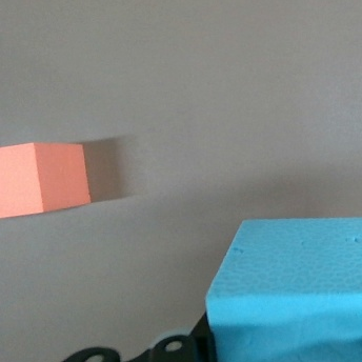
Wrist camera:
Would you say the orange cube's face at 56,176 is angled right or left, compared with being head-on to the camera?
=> Right.
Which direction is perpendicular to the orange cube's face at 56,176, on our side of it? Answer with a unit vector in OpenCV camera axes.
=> x=0.91, y=-0.13, z=-0.39
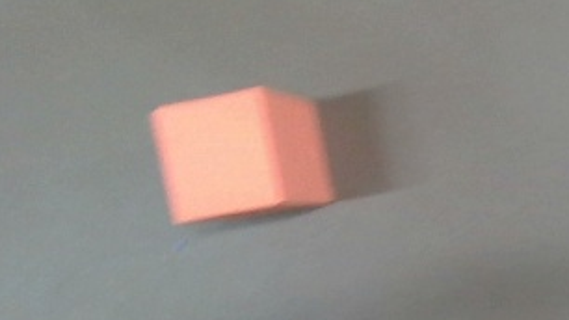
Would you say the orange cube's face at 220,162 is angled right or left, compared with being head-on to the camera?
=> Left.
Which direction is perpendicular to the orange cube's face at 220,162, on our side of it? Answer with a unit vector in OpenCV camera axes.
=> x=-0.45, y=-0.02, z=-0.89
